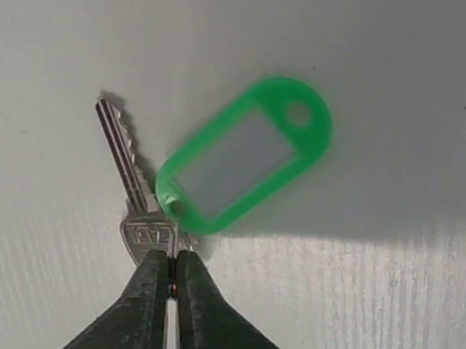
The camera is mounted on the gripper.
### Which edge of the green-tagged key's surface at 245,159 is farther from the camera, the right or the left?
The left edge.

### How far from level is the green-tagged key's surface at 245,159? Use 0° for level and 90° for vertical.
3°.

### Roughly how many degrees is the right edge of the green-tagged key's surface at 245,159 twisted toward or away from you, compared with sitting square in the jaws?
24° toward me.

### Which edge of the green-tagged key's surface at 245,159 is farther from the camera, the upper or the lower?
The lower edge.

